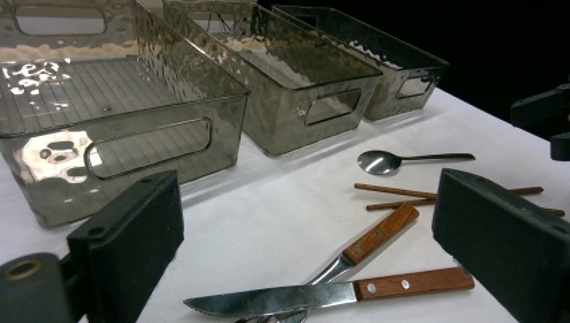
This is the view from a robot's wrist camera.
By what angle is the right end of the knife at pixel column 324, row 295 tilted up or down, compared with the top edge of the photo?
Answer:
up by 7 deg
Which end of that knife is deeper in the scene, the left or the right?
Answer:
the right end
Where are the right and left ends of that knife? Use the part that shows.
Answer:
column 472, row 277 and column 184, row 310
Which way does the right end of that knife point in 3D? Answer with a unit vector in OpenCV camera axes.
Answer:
[0.96, 0.02, 0.26]
